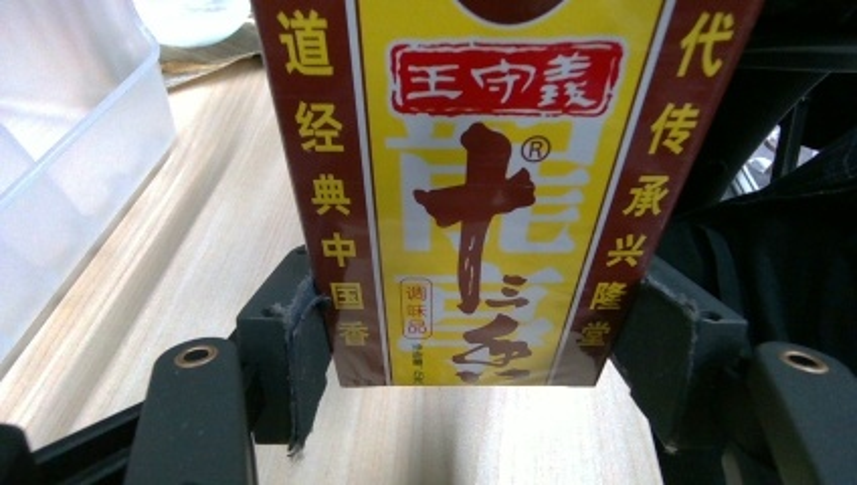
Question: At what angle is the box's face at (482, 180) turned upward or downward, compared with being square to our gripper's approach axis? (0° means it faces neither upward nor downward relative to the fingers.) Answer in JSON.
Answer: {"direction": "down", "degrees": 23}

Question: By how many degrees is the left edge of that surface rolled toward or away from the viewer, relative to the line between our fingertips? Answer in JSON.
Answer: {"direction": "away", "degrees": 1}

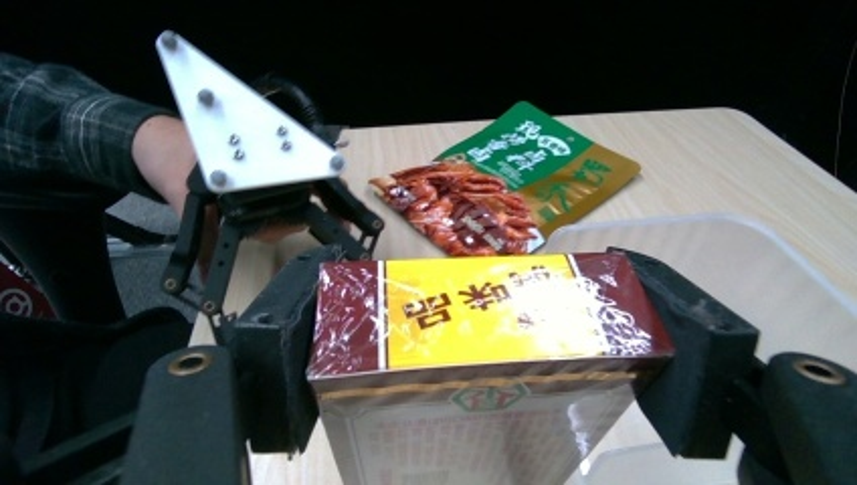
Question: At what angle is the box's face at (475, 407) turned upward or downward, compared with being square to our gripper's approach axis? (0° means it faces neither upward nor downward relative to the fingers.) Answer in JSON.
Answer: {"direction": "down", "degrees": 25}

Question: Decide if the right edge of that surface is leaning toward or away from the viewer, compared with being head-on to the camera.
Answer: Away

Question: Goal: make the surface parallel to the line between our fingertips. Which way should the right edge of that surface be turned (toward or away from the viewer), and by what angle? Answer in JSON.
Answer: {"turn": "toward", "degrees": 6}

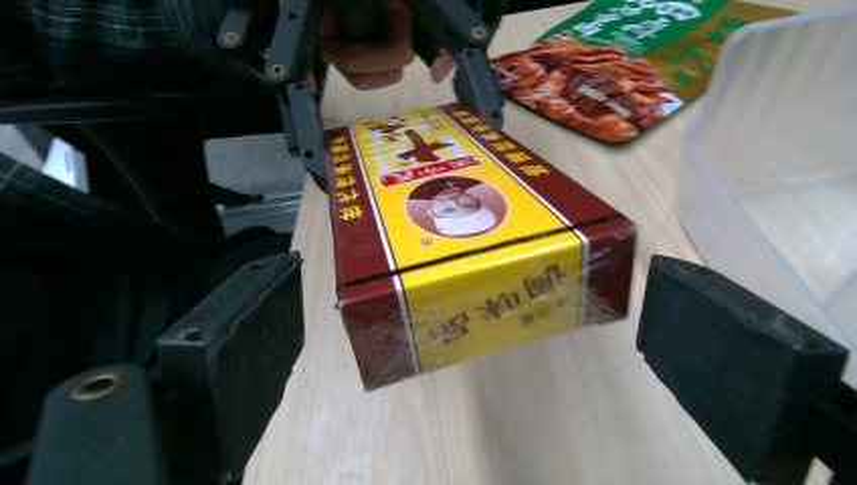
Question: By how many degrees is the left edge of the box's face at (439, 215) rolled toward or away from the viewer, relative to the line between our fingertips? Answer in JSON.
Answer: {"direction": "away", "degrees": 9}

